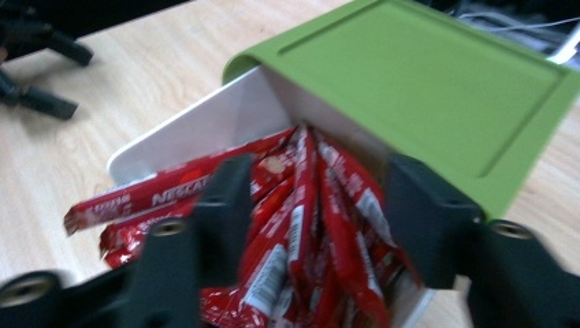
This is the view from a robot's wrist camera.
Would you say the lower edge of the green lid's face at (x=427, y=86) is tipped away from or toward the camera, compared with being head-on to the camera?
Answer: toward
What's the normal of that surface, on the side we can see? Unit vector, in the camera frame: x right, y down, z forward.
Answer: (0.04, -0.62, -0.79)
